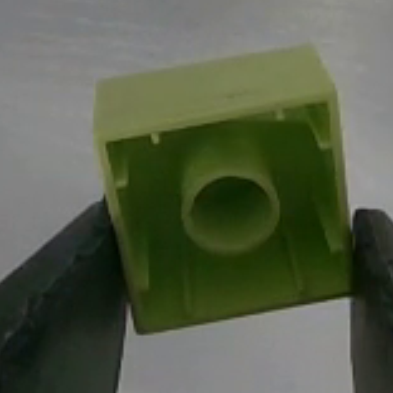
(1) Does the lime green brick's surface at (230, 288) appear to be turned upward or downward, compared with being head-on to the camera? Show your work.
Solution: Normal (right, down, forward): (0.14, 0.36, -0.92)
Result: Downward.
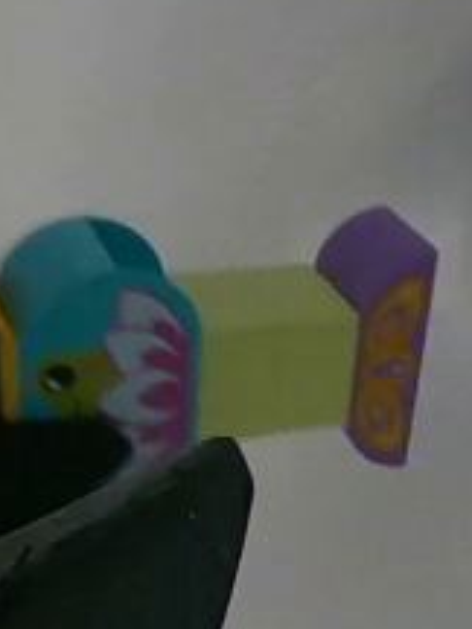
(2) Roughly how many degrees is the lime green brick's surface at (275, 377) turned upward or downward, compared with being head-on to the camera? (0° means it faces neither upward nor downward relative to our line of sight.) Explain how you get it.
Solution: Normal (right, down, forward): (0.18, 0.46, -0.87)
Result: Downward by 31 degrees.
